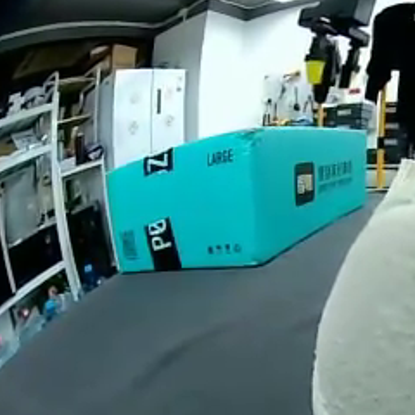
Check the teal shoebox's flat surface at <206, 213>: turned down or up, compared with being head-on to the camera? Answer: down
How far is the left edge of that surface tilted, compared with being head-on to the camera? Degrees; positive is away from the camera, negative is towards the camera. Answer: 40
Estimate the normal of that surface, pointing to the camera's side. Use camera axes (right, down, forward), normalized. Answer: x=-0.63, y=0.21, z=-0.75
